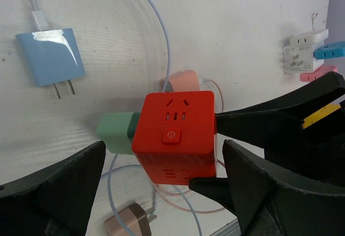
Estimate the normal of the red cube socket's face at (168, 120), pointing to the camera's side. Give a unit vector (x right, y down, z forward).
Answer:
(-0.20, -0.60, -0.78)
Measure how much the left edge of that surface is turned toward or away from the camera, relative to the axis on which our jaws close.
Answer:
11 degrees away.
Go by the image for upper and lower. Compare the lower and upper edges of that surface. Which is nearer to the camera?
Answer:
Lower.
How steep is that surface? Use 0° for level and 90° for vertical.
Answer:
67 degrees.
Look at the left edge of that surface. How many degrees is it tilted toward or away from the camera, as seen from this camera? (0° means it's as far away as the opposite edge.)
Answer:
15 degrees away.
